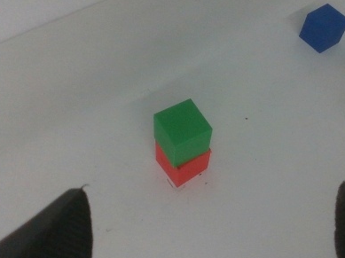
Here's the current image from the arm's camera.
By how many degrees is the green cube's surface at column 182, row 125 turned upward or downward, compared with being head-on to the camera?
up by 31°

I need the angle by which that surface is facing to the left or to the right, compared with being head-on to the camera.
right by 4°

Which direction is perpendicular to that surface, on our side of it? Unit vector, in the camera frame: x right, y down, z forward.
[0.04, -0.50, -0.86]

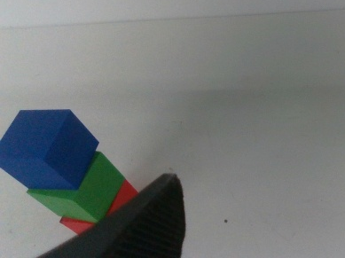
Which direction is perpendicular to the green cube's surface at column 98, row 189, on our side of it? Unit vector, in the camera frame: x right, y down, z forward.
[0.81, 0.10, -0.58]

